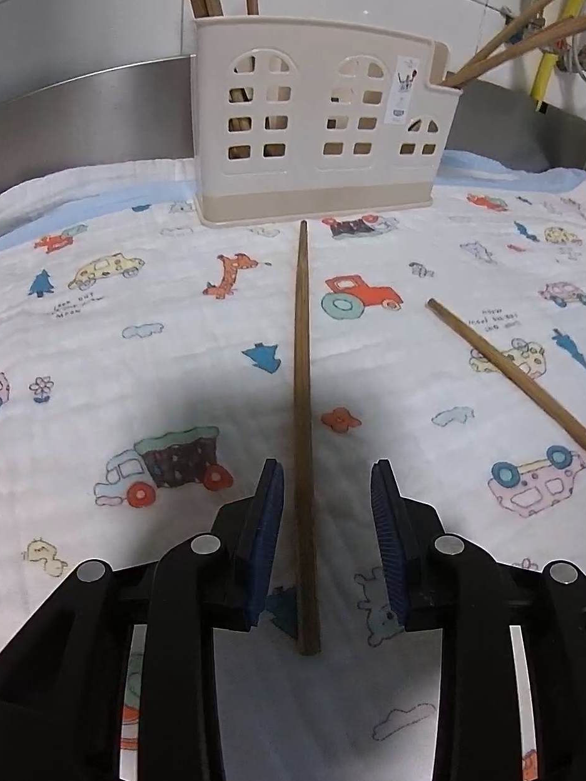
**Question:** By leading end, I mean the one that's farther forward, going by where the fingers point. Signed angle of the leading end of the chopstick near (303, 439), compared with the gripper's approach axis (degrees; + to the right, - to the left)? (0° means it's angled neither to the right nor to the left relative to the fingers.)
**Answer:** -3

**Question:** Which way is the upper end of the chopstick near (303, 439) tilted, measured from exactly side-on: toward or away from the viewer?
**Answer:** away

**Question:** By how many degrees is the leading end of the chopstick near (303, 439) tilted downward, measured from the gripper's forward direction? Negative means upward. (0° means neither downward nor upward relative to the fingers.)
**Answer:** -37

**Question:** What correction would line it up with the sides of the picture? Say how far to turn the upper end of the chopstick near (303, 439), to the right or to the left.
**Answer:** turn it right by 1 deg

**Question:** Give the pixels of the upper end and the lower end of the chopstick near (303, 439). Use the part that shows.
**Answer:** (302, 220) and (309, 655)

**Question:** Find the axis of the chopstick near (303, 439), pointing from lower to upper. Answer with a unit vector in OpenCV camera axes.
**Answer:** [0.01, -0.81, 0.58]

